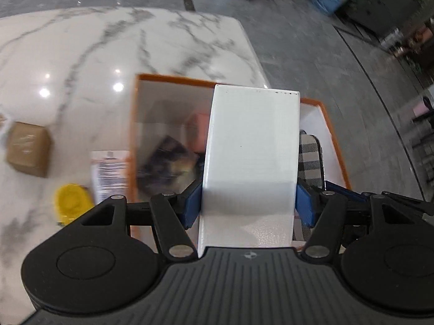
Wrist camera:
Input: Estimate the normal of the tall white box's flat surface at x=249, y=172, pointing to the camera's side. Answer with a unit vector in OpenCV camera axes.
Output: x=-0.12, y=-0.07, z=-0.99
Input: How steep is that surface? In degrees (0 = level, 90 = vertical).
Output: 33°
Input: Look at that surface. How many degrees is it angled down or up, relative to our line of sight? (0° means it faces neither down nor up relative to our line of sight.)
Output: Up by 1°
